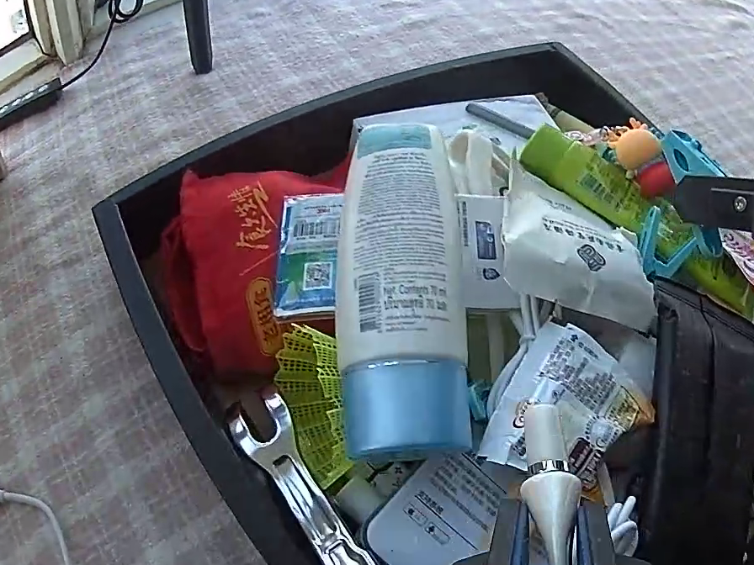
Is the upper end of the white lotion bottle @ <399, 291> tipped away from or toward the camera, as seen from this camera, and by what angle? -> 30° away from the camera
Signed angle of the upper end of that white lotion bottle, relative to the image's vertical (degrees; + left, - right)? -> 1
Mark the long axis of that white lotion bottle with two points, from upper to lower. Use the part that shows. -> <401, 124> and <408, 458>
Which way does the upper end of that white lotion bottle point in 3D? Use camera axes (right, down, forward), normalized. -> x=-0.01, y=-0.89, z=0.46
